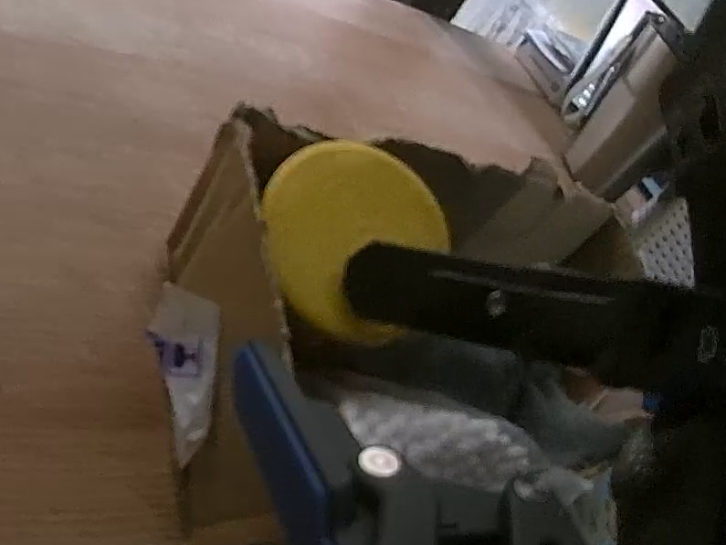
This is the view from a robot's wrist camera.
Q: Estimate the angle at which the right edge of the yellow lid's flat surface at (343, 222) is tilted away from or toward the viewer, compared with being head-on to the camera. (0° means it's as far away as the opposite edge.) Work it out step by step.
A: Normal (right, down, forward): [0.50, -0.21, -0.84]
Result: 29 degrees away from the viewer
